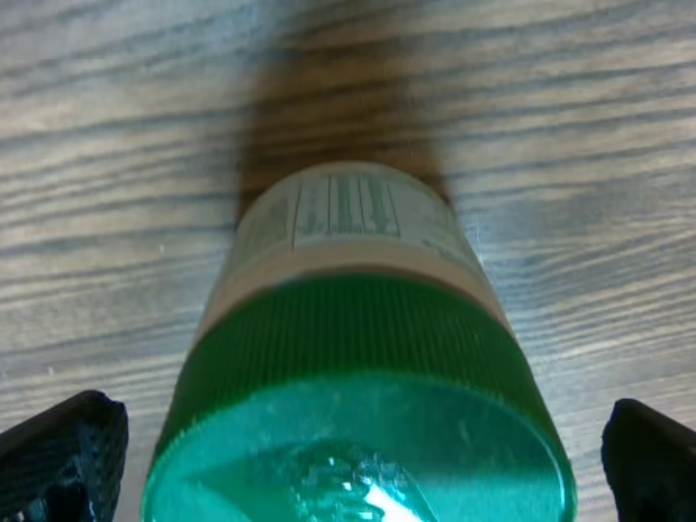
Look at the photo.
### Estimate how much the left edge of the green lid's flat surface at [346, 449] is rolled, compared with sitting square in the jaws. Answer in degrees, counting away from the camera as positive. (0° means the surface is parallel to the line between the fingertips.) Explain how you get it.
Normal (right, down, forward): [0.02, 0.40, -0.92]
Line between the fingertips: [1.00, 0.01, -0.02]
Result: -2

